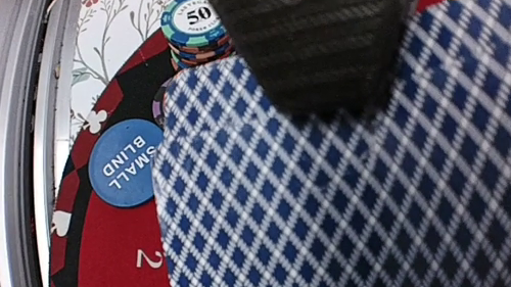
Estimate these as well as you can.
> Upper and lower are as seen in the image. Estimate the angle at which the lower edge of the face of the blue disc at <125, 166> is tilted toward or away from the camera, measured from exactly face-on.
19° toward
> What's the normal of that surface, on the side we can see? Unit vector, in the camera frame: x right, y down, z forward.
[0.04, -0.37, -0.93]
